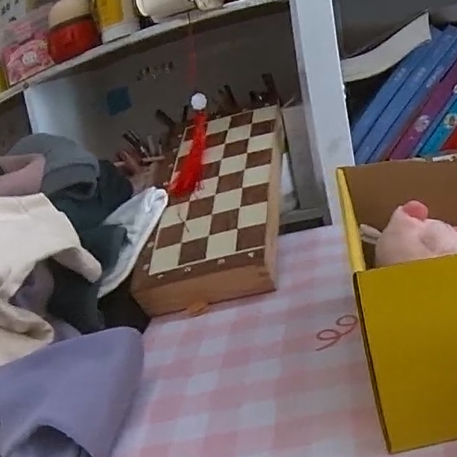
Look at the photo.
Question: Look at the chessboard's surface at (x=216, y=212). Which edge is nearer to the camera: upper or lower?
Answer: lower

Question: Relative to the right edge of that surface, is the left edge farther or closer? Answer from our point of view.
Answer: farther

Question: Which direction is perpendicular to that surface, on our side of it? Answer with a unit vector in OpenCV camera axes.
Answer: x=-0.33, y=-0.68, z=-0.66

